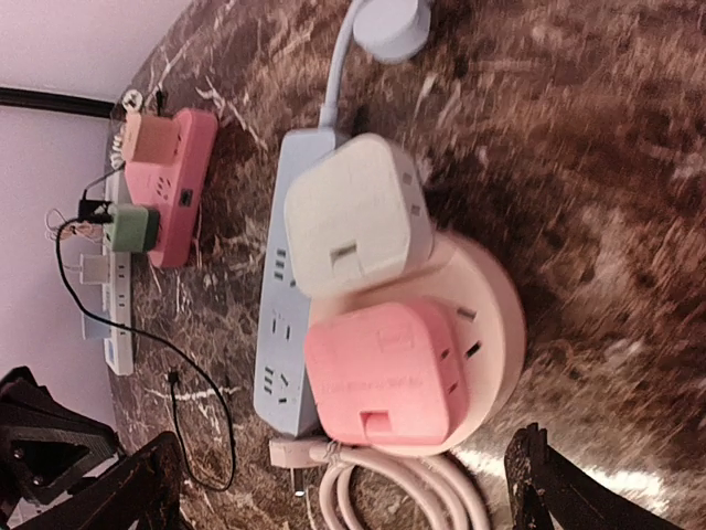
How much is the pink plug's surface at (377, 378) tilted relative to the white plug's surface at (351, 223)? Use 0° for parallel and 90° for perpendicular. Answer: 3°
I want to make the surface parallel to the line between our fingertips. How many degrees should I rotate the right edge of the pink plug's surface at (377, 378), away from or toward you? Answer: turn it 41° away from me
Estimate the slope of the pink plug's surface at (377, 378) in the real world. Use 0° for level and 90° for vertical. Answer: 4°
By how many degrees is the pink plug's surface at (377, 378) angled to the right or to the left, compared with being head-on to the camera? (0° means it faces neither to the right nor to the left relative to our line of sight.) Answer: 38° left
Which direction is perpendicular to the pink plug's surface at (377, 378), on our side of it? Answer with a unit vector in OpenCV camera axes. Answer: [-0.64, 0.07, -0.77]
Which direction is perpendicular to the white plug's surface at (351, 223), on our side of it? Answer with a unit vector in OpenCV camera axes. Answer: [-0.65, 0.02, -0.76]
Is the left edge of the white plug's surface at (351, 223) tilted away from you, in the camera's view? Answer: yep
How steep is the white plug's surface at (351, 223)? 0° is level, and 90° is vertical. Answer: 1°
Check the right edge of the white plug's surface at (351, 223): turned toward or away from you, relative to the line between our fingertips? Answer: toward
